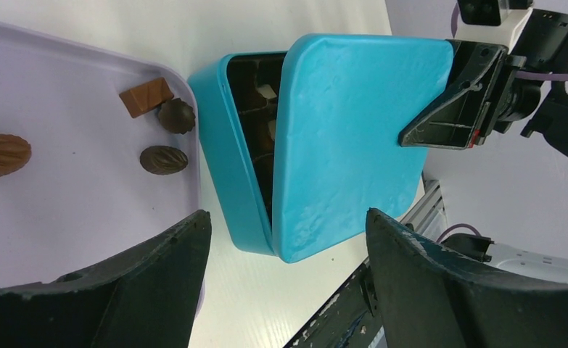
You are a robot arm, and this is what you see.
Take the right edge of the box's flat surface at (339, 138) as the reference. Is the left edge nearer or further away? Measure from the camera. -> nearer
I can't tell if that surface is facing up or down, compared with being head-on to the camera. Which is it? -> down
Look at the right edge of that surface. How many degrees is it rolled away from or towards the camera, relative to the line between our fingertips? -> 35° away from the camera
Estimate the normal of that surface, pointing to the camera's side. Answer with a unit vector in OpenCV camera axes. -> [0.56, 0.40, -0.72]
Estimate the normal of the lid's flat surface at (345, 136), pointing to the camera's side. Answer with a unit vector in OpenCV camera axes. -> [0.56, 0.41, -0.72]
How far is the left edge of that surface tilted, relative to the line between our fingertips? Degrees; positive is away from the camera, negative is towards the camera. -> -35
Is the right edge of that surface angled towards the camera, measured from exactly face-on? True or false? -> false
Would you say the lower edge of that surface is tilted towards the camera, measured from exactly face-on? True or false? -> false
